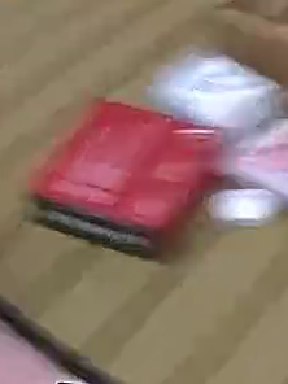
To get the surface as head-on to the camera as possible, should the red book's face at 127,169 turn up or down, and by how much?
turn it 47 degrees down
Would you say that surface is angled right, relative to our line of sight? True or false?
false
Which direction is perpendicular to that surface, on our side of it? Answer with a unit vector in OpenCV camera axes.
(-0.13, -0.71, -0.69)
